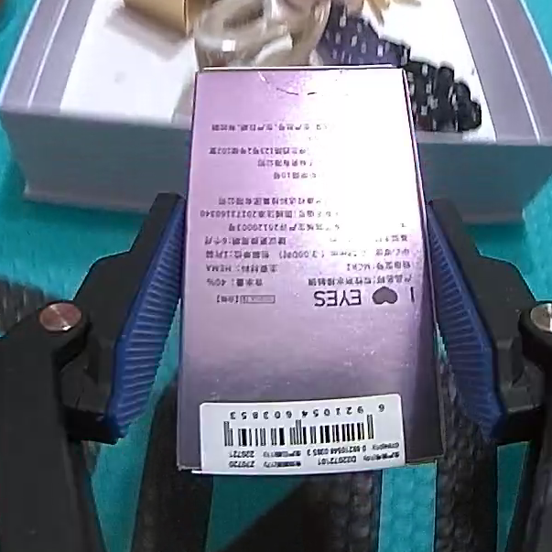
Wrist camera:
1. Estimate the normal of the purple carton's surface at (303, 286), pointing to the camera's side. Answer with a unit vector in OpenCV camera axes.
x=0.00, y=-0.22, z=-0.98
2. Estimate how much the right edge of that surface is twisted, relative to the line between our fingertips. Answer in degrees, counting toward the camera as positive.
-1
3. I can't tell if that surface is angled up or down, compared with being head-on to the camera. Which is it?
Up
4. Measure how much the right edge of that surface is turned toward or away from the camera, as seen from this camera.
Away by 3 degrees
